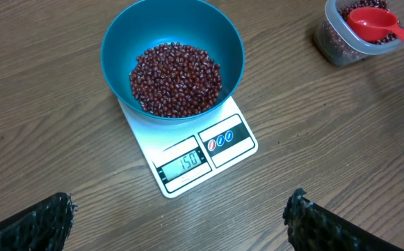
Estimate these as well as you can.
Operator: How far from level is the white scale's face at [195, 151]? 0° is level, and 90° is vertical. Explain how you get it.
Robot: Normal (right, down, forward): [0.18, -0.19, -0.96]
Up: [0.13, -0.30, -0.94]
Result: 7°.
